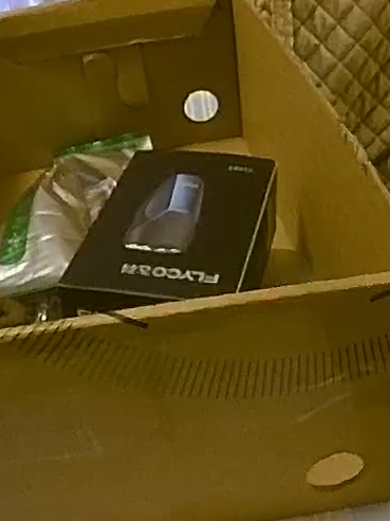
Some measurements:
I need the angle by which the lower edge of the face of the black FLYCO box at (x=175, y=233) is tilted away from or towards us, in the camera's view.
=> 55° towards us
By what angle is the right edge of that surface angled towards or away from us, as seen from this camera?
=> 6° towards us
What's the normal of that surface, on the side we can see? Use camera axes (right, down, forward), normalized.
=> [-0.04, -0.80, -0.61]
